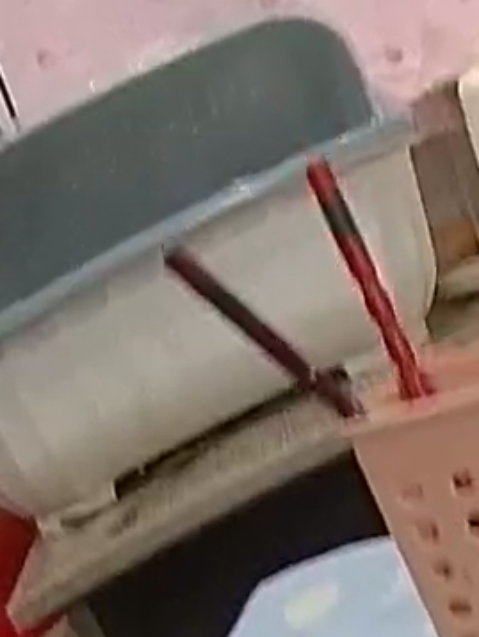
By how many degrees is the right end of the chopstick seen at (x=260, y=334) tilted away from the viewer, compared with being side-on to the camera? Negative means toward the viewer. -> 4
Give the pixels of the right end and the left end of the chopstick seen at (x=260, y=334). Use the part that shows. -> (x=356, y=418) and (x=166, y=251)
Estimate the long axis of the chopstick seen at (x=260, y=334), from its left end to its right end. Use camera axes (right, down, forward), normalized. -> (0.75, 0.66, 0.04)
